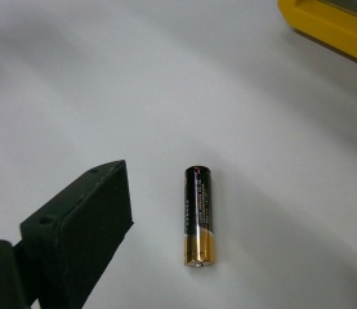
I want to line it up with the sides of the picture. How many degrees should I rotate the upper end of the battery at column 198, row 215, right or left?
turn it right by 1 degree
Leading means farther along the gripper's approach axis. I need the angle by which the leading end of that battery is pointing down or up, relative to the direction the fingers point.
up by 45 degrees
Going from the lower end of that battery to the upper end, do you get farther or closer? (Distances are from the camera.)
farther
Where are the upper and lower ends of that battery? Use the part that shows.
column 197, row 166 and column 199, row 267
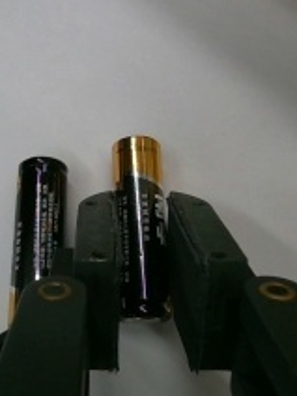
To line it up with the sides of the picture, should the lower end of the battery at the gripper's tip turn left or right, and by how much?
turn it left by 4 degrees
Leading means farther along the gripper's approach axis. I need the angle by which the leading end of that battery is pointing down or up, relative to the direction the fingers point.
up by 56 degrees
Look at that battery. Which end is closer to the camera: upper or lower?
the lower end
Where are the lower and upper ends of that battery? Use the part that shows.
column 148, row 320 and column 134, row 136
